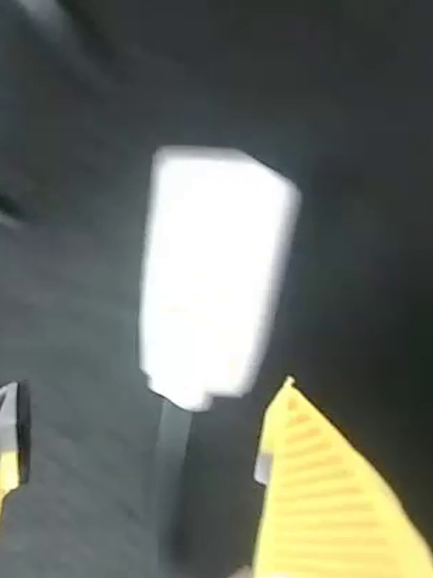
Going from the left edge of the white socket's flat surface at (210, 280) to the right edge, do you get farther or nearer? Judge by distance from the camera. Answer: Farther.
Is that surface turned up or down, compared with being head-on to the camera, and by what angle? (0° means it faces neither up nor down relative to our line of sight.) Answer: 15 degrees down.
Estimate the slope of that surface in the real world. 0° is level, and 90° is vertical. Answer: 1 degree.
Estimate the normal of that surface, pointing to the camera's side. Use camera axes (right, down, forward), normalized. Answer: x=0.15, y=0.26, z=-0.95
